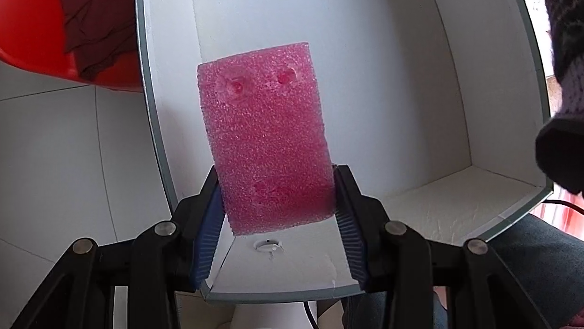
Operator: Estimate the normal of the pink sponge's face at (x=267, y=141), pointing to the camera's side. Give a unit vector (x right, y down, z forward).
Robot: (0.09, 0.25, -0.96)
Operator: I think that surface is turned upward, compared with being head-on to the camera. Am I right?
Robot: no
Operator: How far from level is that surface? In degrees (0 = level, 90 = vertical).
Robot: 7°
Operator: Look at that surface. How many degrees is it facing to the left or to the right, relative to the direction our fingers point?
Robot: to the right by 2°
